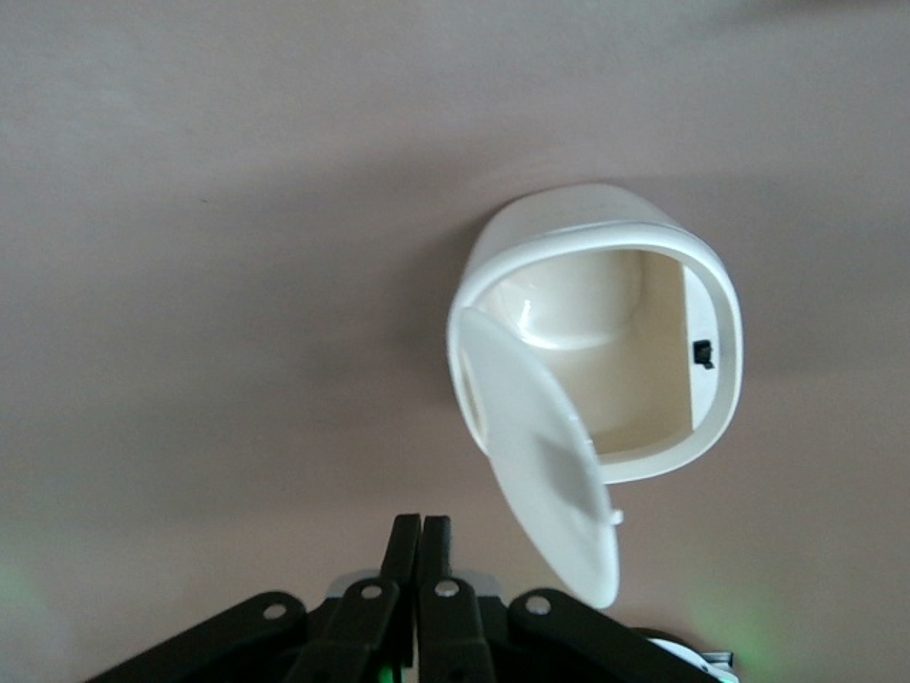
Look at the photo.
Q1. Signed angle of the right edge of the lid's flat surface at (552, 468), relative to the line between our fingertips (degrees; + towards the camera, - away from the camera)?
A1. 69

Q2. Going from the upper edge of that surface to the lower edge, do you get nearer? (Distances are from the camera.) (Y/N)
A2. N

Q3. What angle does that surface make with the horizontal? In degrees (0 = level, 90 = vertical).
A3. 64 degrees

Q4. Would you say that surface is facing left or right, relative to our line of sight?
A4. left

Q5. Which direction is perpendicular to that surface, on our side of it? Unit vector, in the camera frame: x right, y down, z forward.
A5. [-0.93, 0.22, -0.28]

